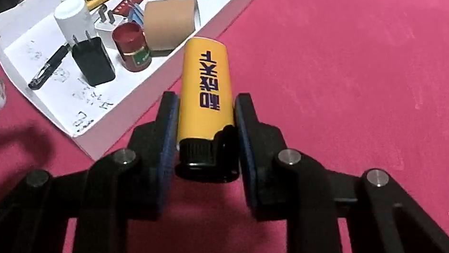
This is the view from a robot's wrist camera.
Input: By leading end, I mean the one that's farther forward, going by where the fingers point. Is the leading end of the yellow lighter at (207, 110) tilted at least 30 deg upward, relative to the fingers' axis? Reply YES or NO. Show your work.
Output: Ends: upper (203, 37); lower (212, 182)
Axis, lower to upper (right, down, forward): [-0.09, -0.82, 0.57]
Fingers: [-0.06, -0.57, 0.82]
Result: NO
